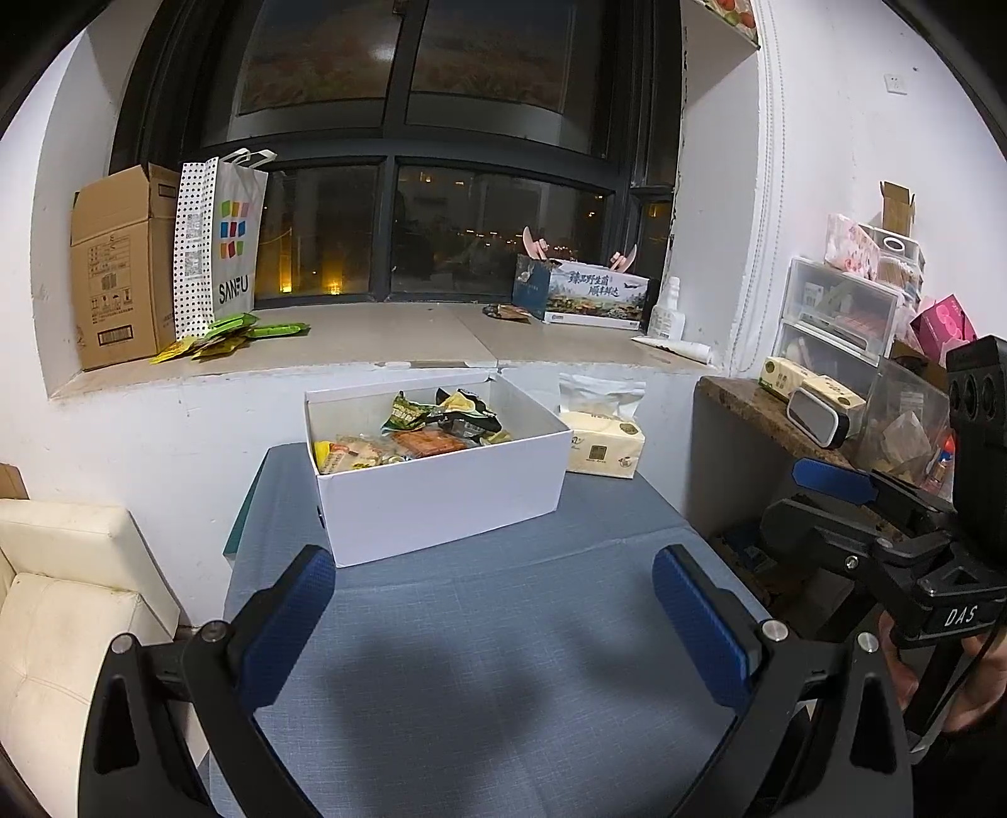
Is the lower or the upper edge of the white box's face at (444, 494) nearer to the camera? Upper.
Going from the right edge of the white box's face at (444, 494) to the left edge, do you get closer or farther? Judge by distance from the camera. Closer.
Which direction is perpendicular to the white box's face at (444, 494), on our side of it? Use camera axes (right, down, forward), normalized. x=0.49, y=0.42, z=-0.76
